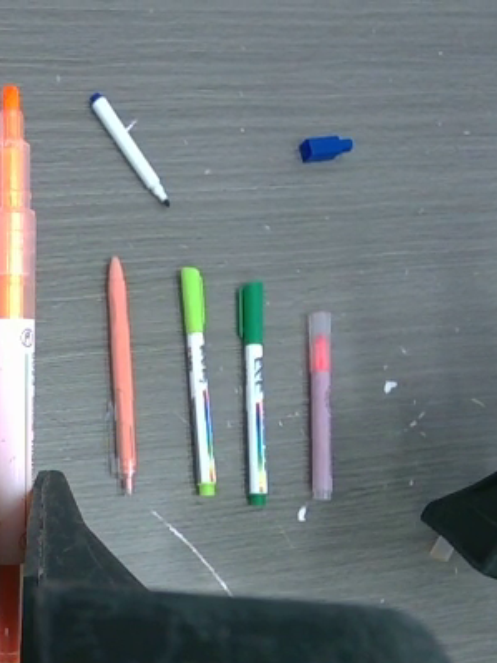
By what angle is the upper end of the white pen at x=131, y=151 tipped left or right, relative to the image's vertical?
left by 34°
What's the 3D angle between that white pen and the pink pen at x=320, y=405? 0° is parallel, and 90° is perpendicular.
38°
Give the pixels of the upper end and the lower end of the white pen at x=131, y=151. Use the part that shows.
x=92, y=94 and x=168, y=206
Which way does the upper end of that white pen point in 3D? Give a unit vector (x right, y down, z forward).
[-0.54, -0.84, -0.07]
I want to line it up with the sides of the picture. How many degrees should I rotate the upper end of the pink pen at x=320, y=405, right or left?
turn it right by 1°
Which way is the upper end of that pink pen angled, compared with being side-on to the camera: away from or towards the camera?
away
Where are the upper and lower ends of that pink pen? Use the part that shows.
x=319, y=311 and x=322, y=499
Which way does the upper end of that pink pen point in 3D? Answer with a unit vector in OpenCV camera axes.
[-0.01, -0.96, 0.29]
